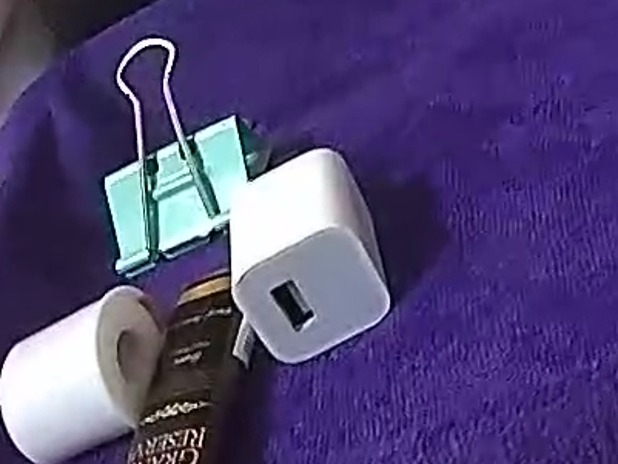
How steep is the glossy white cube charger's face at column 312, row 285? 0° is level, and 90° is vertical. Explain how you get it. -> Normal (right, down, forward): [0.07, 0.54, -0.84]
Up: [-0.46, -0.70, -0.54]
Result: 88°
